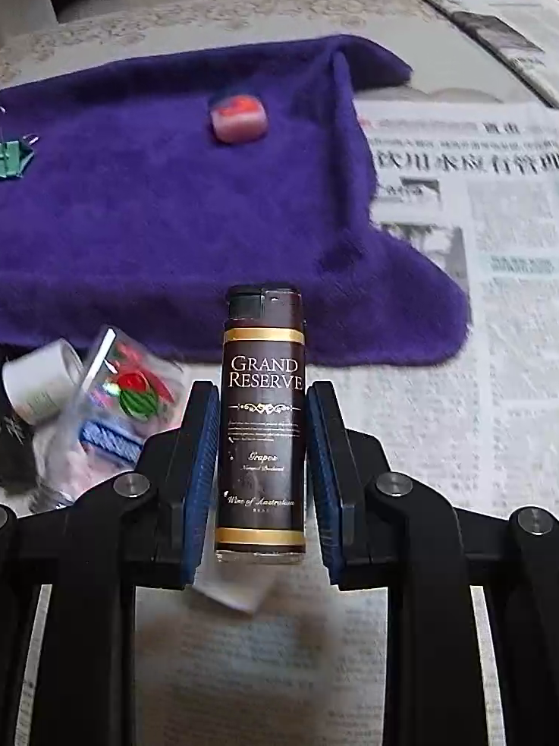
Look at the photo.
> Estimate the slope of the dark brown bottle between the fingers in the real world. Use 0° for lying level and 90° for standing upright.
8 degrees
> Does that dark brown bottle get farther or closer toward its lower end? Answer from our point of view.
Closer
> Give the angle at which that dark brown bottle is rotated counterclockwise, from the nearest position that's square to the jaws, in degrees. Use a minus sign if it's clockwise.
-2
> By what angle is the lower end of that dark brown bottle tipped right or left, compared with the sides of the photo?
Left by 2 degrees
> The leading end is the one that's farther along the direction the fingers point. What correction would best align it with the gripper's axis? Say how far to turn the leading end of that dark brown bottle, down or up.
Turn it down by 48 degrees
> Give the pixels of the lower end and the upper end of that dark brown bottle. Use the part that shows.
[257, 562] and [265, 284]
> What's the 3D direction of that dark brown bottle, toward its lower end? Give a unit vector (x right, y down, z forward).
x=-0.02, y=0.96, z=-0.26
